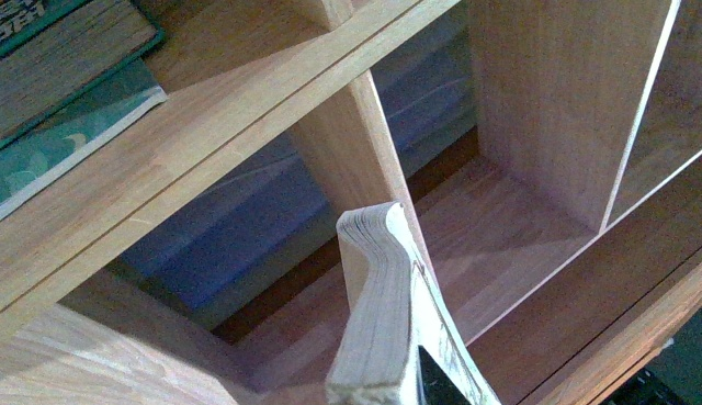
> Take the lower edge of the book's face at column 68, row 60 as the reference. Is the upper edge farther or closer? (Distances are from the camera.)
Closer
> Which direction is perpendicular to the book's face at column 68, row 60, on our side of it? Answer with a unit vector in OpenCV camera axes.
x=0.51, y=0.56, z=-0.65
